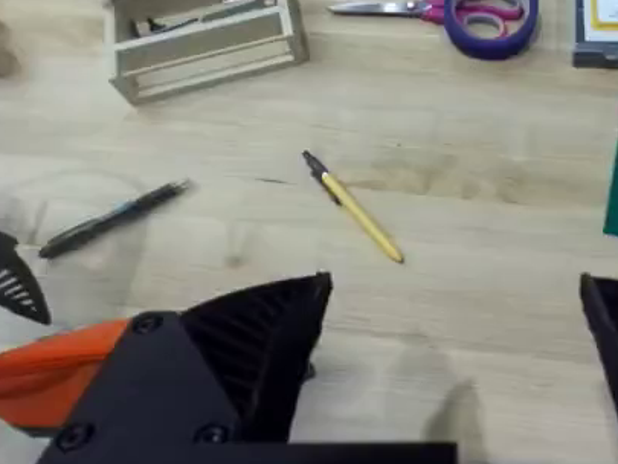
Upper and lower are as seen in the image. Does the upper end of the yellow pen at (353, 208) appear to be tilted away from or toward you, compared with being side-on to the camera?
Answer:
Away from me.
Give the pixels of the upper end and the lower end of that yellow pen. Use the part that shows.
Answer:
(302, 153) and (402, 261)
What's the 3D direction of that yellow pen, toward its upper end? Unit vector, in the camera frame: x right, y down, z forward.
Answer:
(-0.57, -0.68, 0.45)
